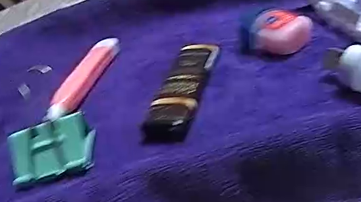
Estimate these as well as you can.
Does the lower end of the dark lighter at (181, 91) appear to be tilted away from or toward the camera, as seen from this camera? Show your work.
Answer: Ends: lower (158, 143); upper (206, 40)
Axis, upper to lower (right, down, forward): (-0.26, 0.61, -0.75)
Result: Toward
